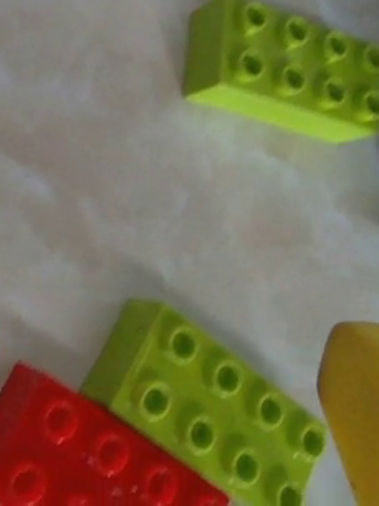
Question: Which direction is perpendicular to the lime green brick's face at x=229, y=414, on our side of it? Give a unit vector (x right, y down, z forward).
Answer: [0.56, -0.03, -0.83]

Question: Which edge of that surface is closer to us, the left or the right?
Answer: Left

